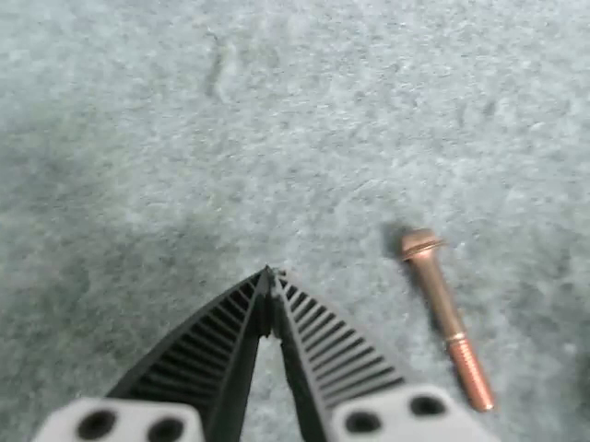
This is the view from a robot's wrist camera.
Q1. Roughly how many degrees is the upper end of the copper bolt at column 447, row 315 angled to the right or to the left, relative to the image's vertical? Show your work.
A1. Ends: upper column 413, row 231; lower column 485, row 411
Result: to the left by 22°

